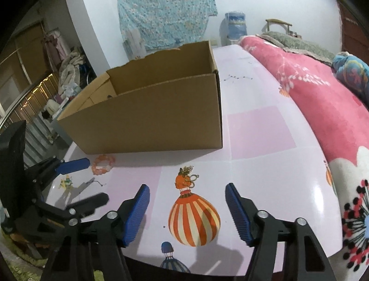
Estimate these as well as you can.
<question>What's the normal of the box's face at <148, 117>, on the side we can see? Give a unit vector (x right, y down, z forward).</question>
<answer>(-0.11, 0.78, -0.61)</answer>
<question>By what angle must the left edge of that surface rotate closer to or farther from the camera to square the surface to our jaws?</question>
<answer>Turn it closer to the camera by 5 deg.</answer>
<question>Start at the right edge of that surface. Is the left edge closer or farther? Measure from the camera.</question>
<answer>Farther.</answer>
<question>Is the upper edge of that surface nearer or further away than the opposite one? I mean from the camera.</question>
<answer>Nearer.</answer>
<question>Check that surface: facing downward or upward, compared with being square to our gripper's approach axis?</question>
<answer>Downward.</answer>
